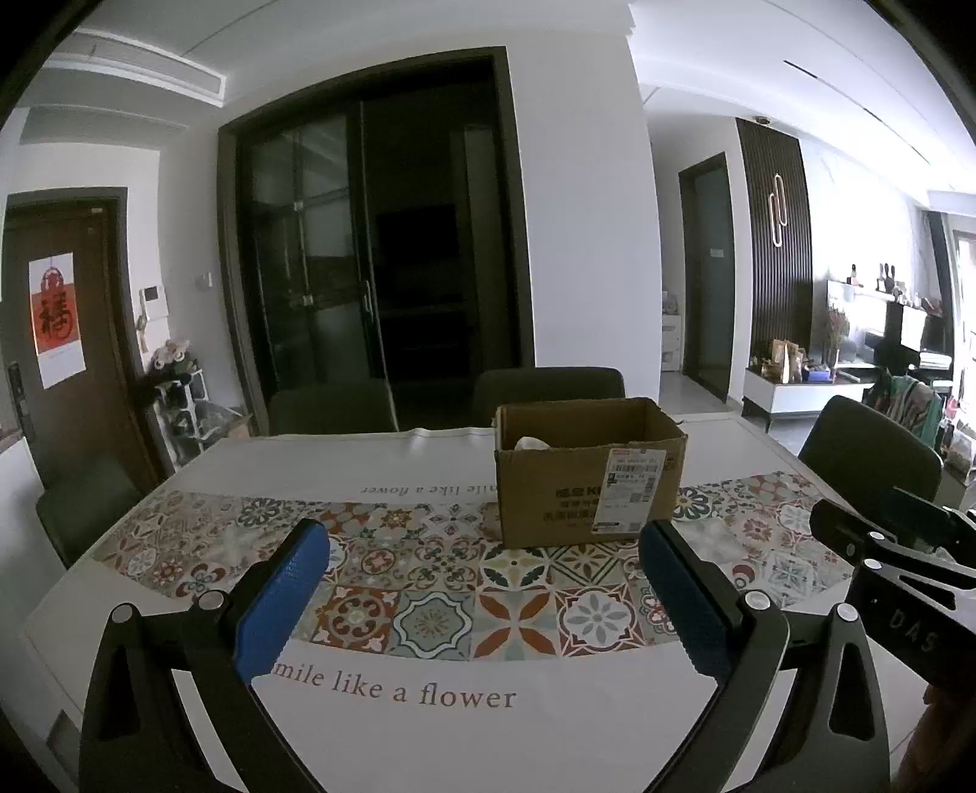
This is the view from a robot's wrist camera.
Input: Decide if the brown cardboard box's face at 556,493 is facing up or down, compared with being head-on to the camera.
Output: Down.
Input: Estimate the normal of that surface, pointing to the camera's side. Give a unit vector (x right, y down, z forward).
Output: [-0.04, 0.36, -0.93]
